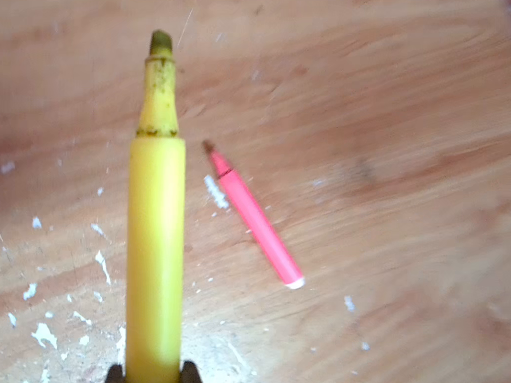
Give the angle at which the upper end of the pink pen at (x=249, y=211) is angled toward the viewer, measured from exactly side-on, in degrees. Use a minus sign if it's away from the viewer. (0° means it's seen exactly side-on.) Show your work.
Ends: upper (x=205, y=141); lower (x=299, y=287)
Axis, lower to upper (right, down, forward): x=-0.55, y=-0.83, z=-0.12
Result: 9
